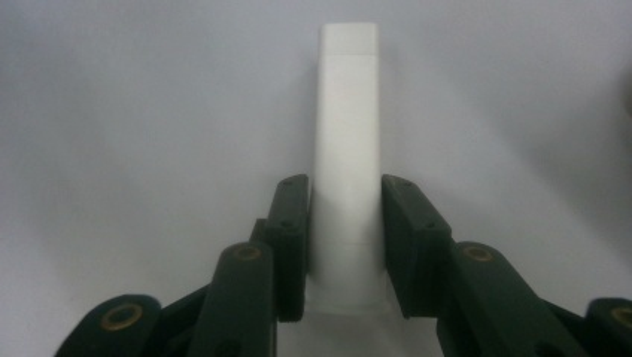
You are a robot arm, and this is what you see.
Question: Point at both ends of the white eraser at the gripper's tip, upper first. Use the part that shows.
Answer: (348, 23) and (344, 313)

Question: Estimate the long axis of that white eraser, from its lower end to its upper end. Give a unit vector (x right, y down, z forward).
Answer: (0.04, -0.97, 0.24)

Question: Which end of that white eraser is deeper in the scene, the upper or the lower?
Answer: upper

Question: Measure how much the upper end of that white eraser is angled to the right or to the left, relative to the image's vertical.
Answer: 1 deg right

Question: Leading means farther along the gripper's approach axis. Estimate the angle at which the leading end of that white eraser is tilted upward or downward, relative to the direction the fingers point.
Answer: 58 deg up

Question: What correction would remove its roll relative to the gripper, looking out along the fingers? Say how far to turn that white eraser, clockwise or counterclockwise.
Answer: turn it 2 deg CCW

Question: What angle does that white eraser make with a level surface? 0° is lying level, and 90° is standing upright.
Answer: 5 deg

